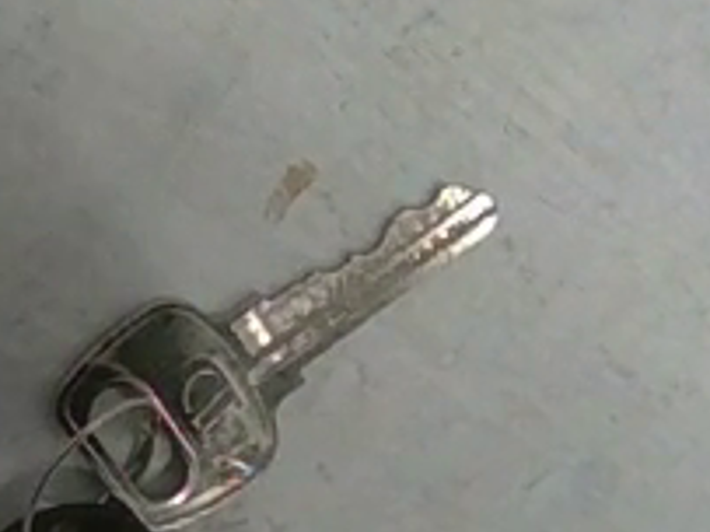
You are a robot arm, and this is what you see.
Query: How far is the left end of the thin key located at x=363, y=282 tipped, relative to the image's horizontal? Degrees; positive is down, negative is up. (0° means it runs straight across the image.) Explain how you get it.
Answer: Ends: left x=239, y=364; right x=491, y=197
Result: 33
